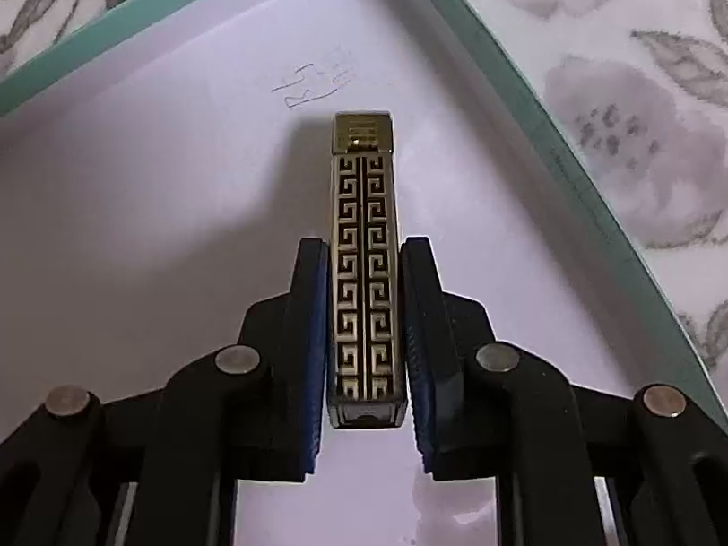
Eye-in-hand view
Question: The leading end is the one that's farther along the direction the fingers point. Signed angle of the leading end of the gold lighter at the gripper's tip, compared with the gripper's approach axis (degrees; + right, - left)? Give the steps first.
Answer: Ends: upper column 362, row 112; lower column 367, row 427
Axis, lower to upper (right, down, forward): [-0.01, -0.90, 0.44]
Fingers: [-0.02, -0.52, 0.85]
Result: 0

